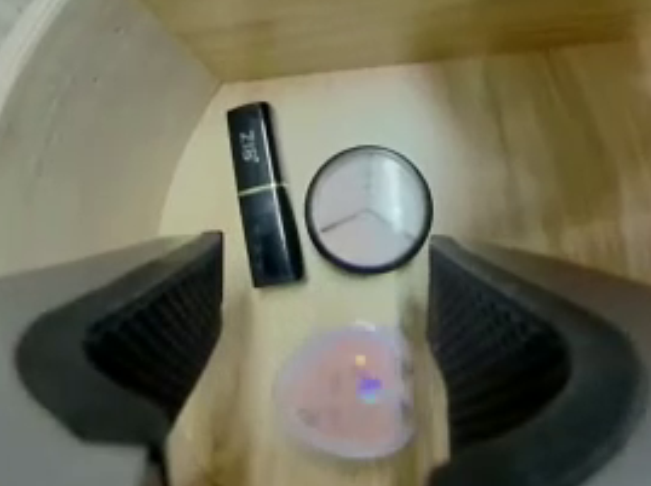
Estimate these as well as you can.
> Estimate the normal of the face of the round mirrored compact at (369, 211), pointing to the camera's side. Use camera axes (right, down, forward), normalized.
x=-0.09, y=0.15, z=-0.98
